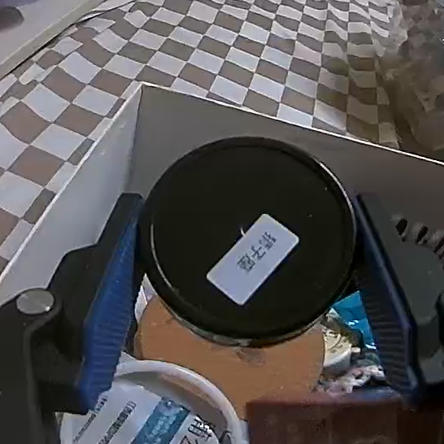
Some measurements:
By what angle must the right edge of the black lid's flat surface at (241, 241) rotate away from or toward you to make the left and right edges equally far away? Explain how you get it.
Normal (right, down, forward): [-0.04, -0.36, -0.93]
Result: 0°

